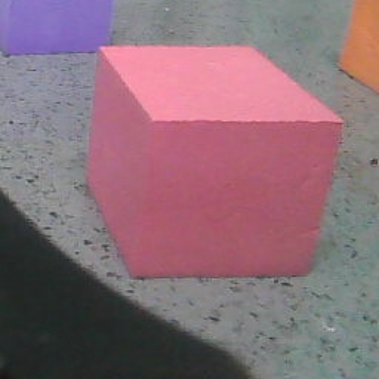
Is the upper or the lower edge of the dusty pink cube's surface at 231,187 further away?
lower

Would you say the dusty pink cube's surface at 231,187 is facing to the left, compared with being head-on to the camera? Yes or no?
no

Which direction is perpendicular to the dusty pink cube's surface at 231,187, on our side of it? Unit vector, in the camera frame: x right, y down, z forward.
[0.32, 0.54, -0.78]

